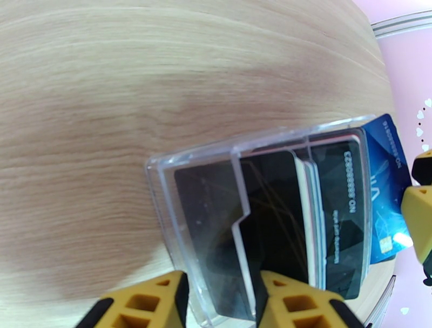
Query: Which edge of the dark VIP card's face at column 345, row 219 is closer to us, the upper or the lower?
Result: upper
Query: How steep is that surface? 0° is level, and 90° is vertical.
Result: 43°
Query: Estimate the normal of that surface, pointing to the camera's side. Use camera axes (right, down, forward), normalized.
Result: x=-0.17, y=0.15, z=-0.97
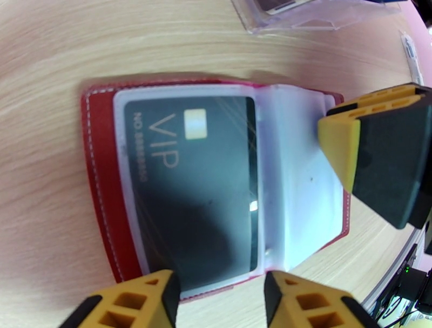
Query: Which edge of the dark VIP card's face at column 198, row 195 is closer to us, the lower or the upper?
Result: upper
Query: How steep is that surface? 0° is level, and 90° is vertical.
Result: 2°
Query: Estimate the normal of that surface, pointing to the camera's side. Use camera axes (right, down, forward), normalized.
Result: x=0.39, y=0.10, z=-0.91
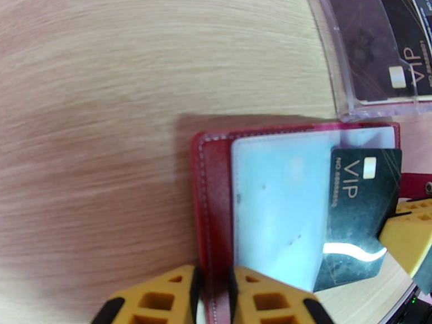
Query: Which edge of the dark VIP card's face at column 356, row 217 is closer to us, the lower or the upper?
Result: upper
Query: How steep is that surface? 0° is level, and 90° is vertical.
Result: 17°
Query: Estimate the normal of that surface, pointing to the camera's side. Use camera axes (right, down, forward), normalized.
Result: x=0.06, y=0.17, z=-0.98
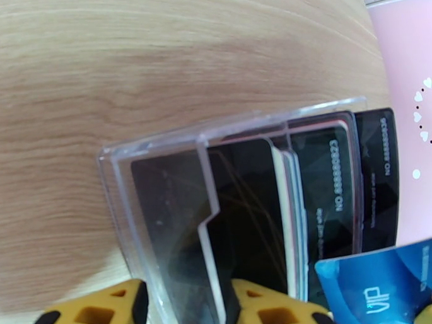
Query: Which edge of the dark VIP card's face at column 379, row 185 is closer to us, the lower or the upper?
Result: upper
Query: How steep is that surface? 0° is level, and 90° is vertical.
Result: 57°
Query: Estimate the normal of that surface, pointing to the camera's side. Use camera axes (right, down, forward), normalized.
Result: x=-0.28, y=0.21, z=-0.94
